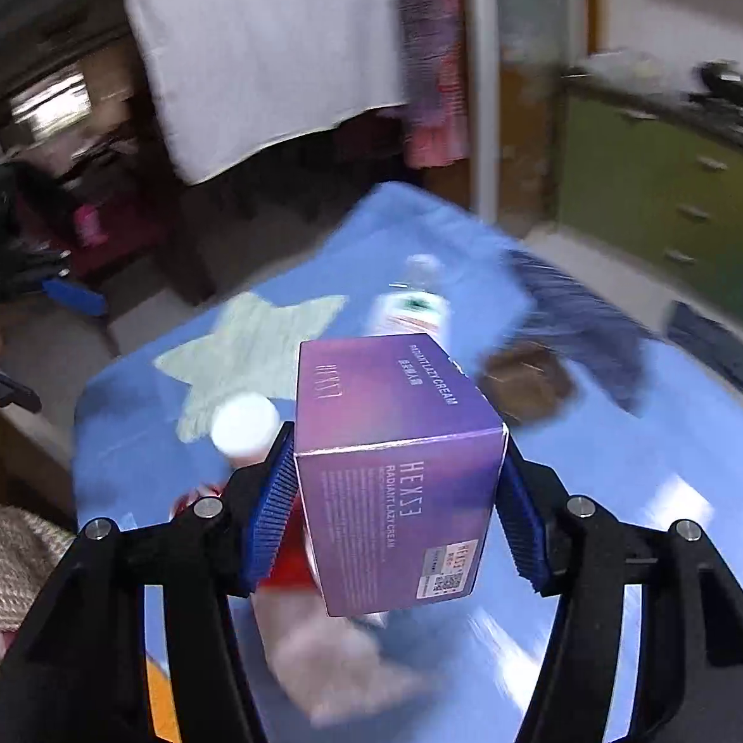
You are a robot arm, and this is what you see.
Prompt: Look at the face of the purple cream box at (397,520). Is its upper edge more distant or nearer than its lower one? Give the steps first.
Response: Normal (right, down, forward): (0.11, 0.40, -0.91)
Result: Nearer

